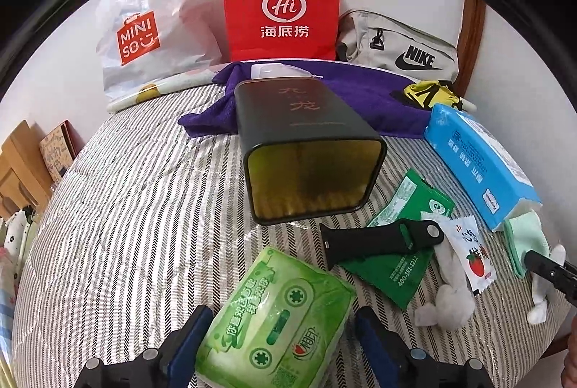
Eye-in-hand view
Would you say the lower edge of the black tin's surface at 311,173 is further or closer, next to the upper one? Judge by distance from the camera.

further

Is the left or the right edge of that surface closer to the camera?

the left edge

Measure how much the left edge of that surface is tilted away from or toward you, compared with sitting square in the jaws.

toward me by 12°

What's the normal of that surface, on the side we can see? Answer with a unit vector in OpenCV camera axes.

x=0.22, y=0.69, z=-0.68

